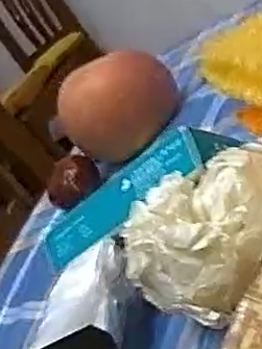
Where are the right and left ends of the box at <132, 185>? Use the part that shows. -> <222, 118> and <47, 255>
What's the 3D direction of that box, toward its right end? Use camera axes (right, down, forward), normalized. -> [0.70, -0.52, -0.49]
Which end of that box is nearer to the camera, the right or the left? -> Right.
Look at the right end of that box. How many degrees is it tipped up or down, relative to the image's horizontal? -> 38 degrees up.
